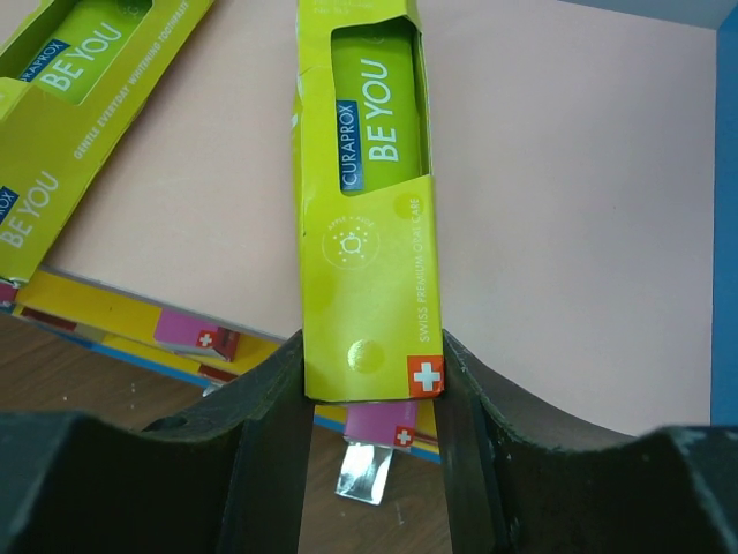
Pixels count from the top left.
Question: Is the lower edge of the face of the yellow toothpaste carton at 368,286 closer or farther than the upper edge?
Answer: Closer.

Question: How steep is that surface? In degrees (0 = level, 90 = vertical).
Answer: 13 degrees.

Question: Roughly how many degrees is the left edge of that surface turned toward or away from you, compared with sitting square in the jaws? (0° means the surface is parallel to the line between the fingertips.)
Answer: Away from me by 1 degree.

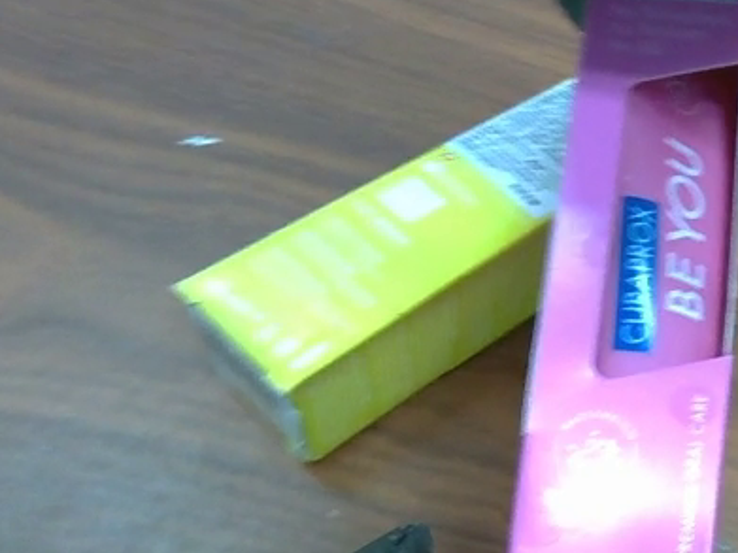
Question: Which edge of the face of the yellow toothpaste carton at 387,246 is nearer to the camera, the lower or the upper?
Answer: The lower edge.

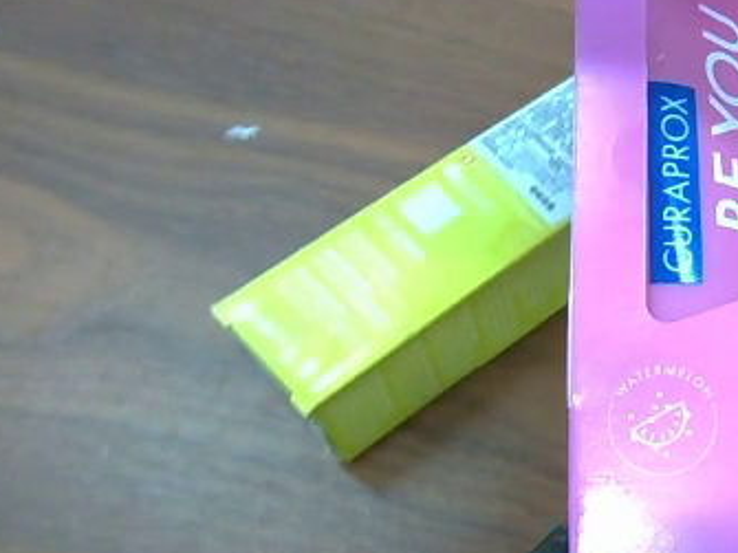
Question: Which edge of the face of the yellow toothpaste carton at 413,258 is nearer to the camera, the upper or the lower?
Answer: The lower edge.

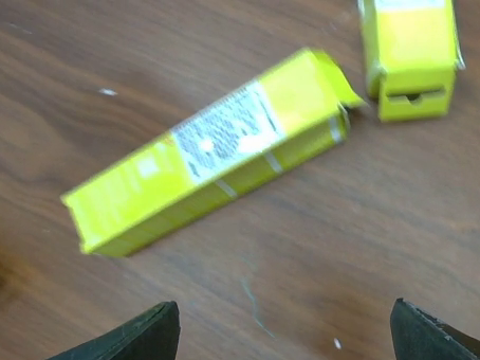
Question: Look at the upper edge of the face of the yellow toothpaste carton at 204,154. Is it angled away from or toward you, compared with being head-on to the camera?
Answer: Away from me.

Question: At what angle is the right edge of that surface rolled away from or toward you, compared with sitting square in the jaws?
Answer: Toward me by 10 degrees.

